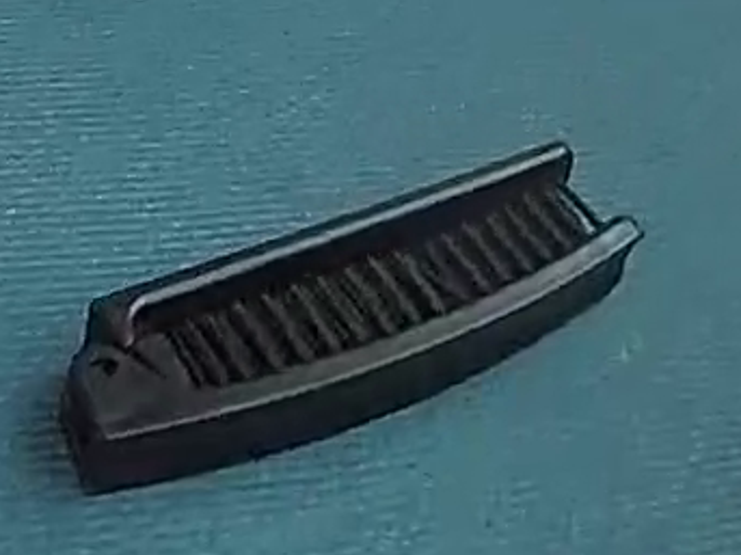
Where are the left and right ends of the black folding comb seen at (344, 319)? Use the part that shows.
(59, 434) and (625, 197)
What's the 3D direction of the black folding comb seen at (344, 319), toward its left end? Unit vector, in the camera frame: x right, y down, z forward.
x=-0.79, y=0.31, z=-0.53
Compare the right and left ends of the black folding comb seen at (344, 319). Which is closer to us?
Left
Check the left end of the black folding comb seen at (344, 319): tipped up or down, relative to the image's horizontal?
Down
